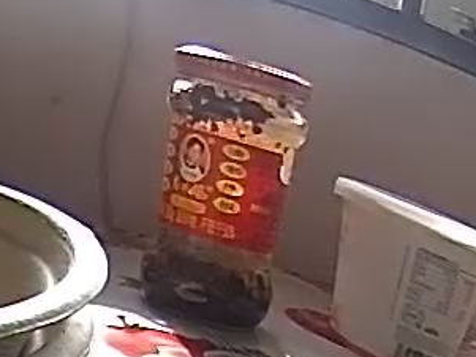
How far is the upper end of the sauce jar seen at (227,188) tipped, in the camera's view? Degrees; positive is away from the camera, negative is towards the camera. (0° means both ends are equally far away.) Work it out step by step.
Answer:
Ends: upper (245,58); lower (204,320)
Axis, lower to upper (right, down, forward): x=0.21, y=-0.98, z=-0.07
Result: -5
